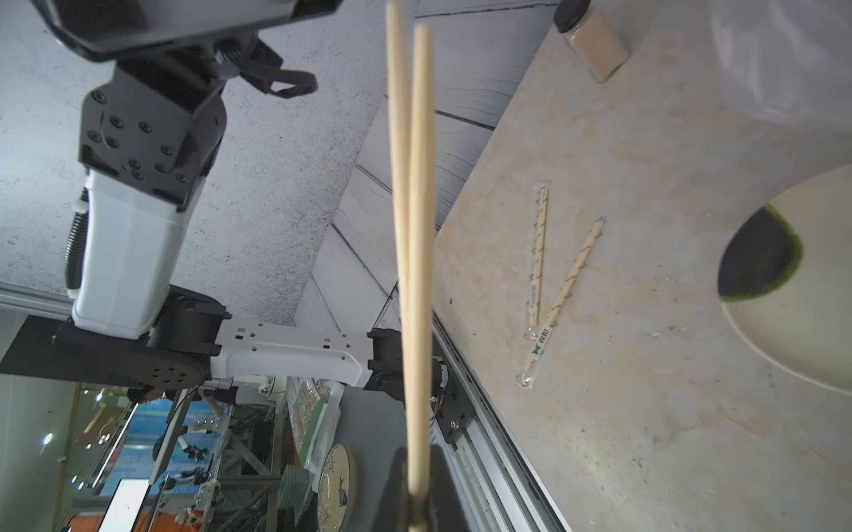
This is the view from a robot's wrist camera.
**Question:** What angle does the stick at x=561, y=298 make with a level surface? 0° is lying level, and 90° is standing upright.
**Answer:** 1 degree

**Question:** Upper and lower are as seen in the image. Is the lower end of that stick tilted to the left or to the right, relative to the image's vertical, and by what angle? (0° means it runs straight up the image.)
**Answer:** Left by 26 degrees

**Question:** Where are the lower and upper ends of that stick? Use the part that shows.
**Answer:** x=525, y=373 and x=601, y=218

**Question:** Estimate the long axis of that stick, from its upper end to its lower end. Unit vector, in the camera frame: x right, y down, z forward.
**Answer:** [-0.41, 0.91, 0.08]

